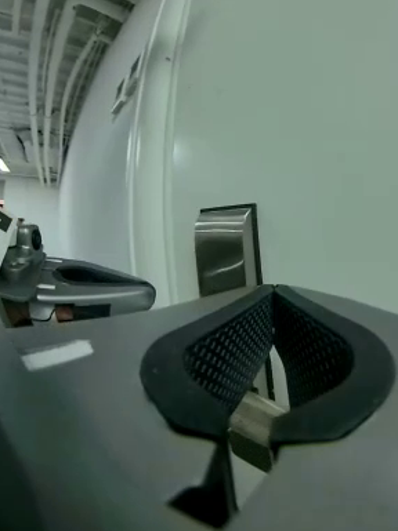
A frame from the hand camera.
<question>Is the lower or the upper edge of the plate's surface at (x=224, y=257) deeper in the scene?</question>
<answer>the lower edge</answer>
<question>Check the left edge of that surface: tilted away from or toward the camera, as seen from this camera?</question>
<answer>away from the camera</answer>
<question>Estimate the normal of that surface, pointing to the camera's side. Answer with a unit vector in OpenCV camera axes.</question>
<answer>[-0.82, 0.14, -0.55]</answer>
